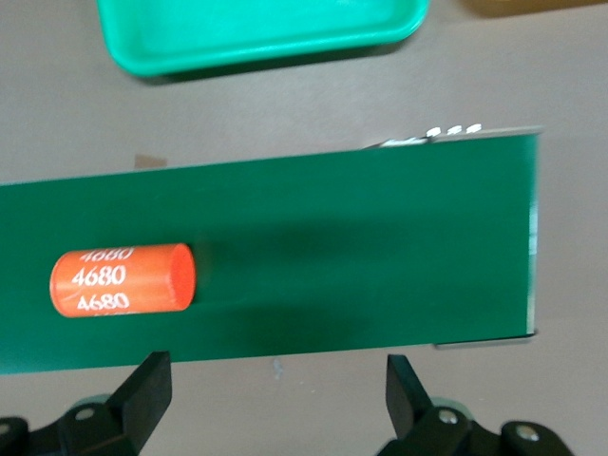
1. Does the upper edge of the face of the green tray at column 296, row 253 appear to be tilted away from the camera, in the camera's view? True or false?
False
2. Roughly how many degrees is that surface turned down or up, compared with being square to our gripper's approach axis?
Down by 4°
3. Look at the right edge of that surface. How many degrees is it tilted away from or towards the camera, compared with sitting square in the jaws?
Towards the camera by 1°
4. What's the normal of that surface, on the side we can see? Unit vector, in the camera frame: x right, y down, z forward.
(-0.01, 0.17, -0.98)
